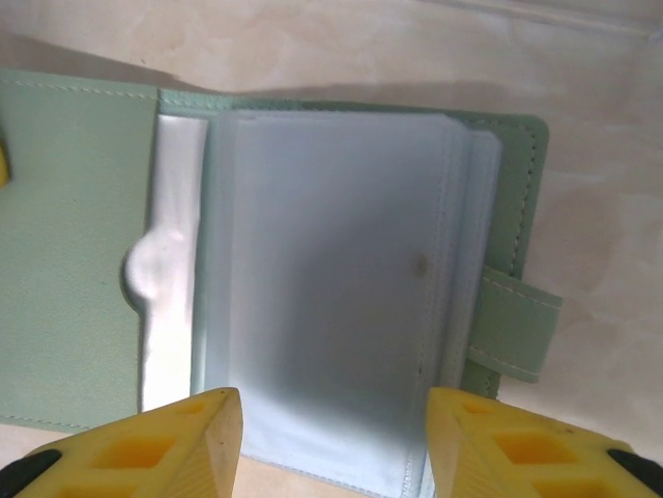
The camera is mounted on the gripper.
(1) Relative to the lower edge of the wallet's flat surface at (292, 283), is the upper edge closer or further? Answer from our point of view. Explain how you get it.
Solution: Normal (right, down, forward): x=-0.30, y=0.15, z=-0.94
Result: closer
